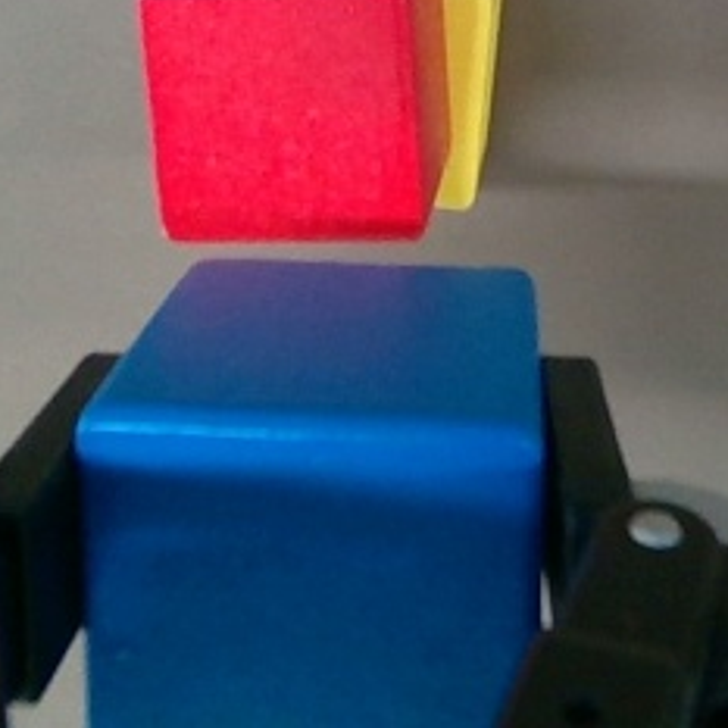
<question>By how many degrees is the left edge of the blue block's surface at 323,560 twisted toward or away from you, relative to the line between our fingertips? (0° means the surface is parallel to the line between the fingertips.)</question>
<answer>4° away</answer>
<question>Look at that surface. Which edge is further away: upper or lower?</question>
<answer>lower</answer>
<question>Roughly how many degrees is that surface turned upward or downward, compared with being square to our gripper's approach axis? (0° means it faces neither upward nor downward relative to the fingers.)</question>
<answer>2° up</answer>
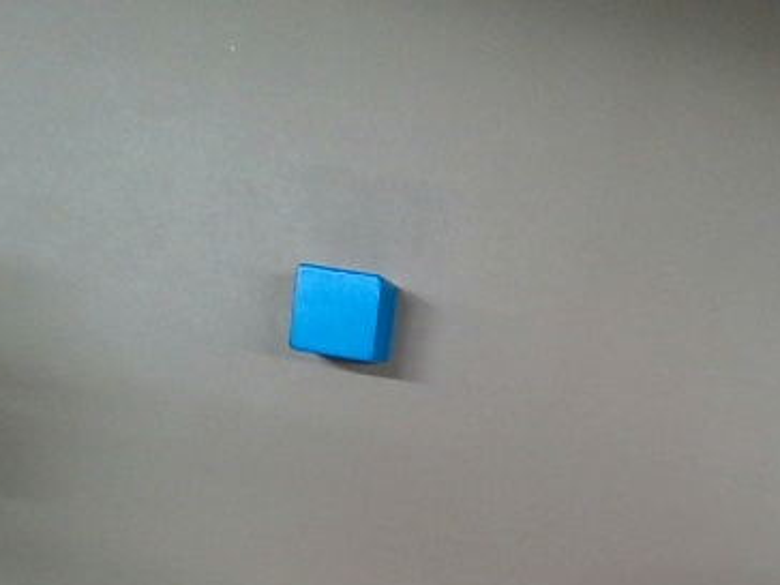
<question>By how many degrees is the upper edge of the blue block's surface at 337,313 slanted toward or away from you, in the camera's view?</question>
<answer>4° away</answer>
